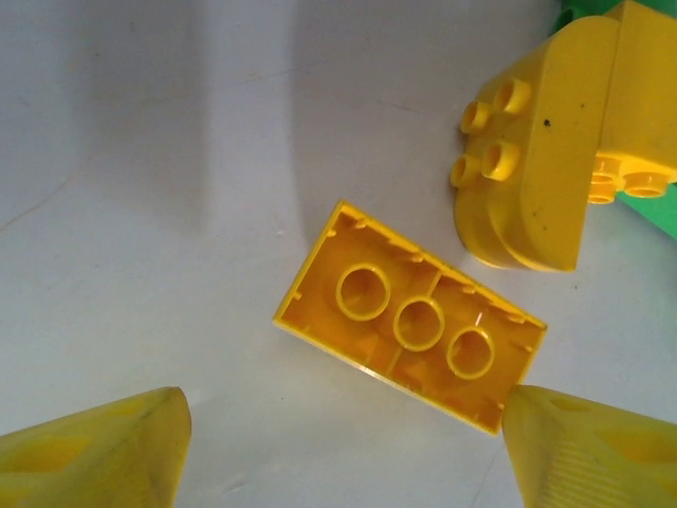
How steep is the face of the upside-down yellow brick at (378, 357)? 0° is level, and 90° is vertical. 0 degrees.
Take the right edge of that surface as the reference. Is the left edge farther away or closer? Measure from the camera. Closer.
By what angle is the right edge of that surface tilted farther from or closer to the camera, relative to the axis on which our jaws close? Farther from the camera by 14 degrees.
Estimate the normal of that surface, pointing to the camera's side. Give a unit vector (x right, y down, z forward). (0.22, 0.01, -0.98)
